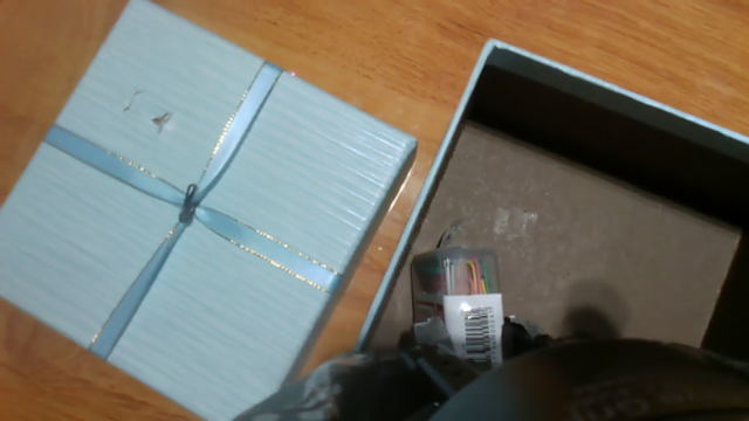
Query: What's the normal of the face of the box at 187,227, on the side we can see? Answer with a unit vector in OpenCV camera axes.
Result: [-0.05, -0.14, -0.99]
